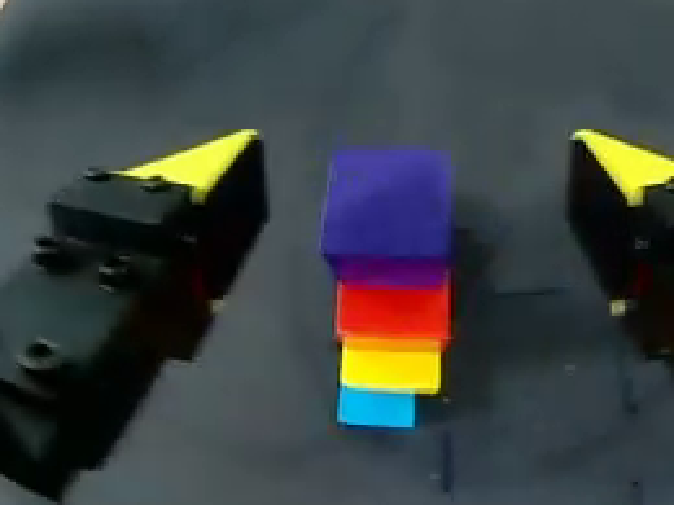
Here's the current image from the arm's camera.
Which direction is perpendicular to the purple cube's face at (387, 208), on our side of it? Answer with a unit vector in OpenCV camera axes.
(-0.11, -0.43, -0.90)
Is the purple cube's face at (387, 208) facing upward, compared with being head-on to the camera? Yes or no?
Yes.
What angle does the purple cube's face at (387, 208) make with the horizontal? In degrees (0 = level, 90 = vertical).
8 degrees.
